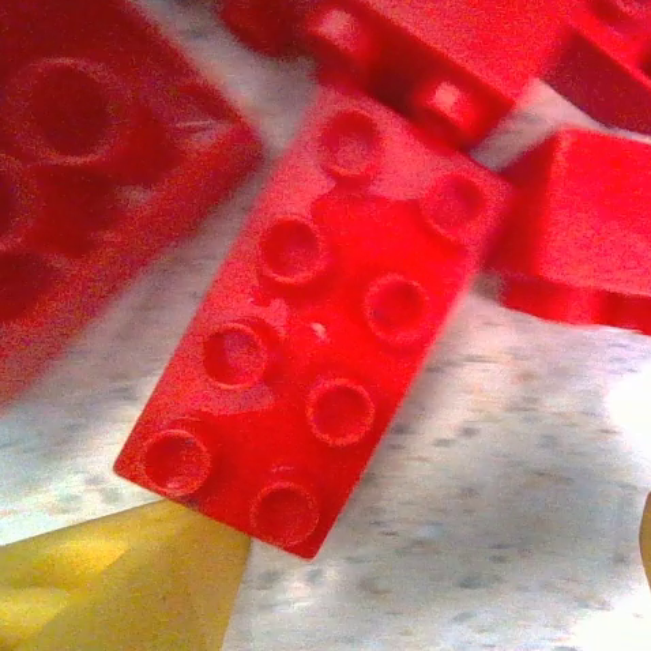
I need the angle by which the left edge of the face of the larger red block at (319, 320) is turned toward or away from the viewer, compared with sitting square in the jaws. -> 6 deg toward
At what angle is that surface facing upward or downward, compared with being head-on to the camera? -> 6 deg down
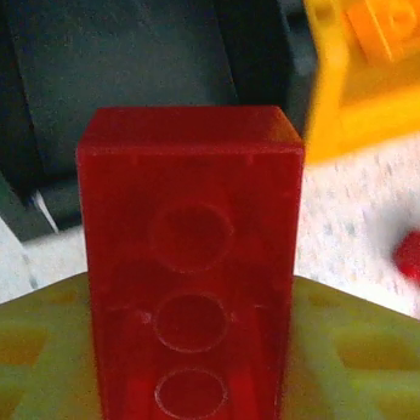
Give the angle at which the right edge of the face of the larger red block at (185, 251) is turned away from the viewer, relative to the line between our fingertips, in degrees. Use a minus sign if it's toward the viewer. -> 3
